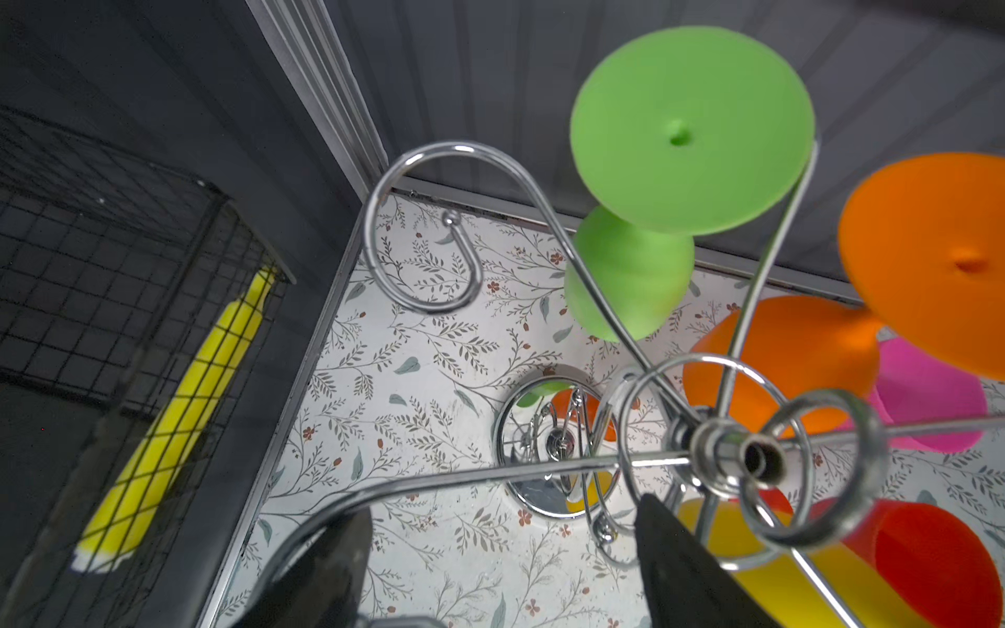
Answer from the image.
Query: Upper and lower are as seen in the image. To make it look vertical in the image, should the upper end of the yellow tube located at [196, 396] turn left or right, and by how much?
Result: turn it left by 31°
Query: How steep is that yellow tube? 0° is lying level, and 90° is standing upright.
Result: 15°
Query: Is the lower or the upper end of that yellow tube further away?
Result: the upper end
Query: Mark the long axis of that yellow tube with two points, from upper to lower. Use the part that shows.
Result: [271, 270] and [92, 572]
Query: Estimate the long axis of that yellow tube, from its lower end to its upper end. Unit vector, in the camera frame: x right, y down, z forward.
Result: x=0.13, y=-0.83, z=0.54
